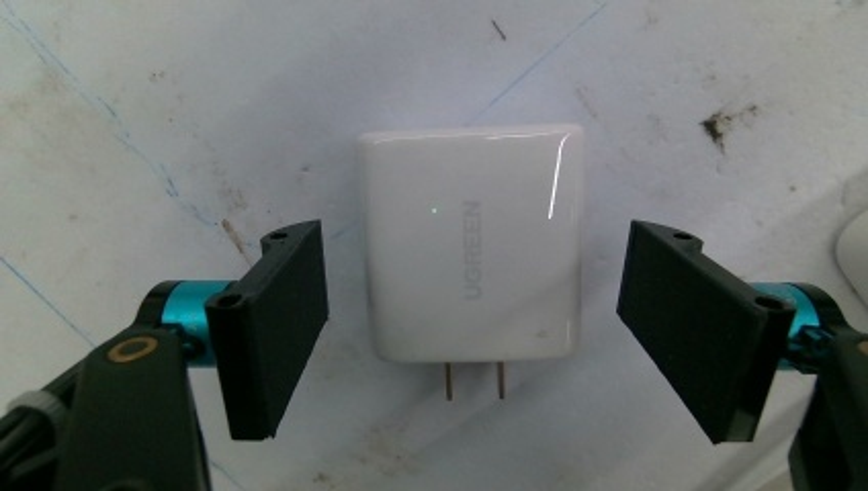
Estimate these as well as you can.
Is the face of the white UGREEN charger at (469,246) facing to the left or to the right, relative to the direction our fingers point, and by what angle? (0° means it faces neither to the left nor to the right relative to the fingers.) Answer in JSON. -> {"direction": "left", "degrees": 4}
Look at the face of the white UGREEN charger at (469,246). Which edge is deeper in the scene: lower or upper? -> the lower edge
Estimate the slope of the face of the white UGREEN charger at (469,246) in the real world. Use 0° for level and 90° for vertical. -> 2 degrees
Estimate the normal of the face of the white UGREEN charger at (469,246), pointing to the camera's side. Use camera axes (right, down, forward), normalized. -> x=-0.07, y=0.18, z=-0.98
